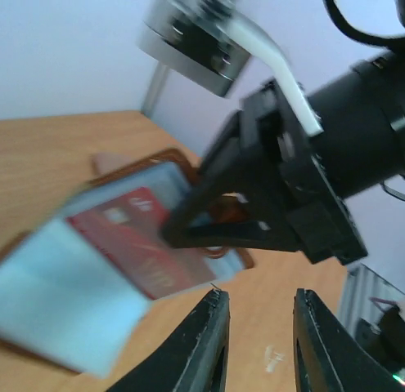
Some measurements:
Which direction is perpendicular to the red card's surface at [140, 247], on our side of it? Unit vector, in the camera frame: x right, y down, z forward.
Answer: (-0.12, 0.51, -0.85)
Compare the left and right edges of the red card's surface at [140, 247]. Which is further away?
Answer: Left.
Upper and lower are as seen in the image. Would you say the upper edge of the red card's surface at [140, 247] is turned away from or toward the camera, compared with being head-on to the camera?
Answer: Toward.
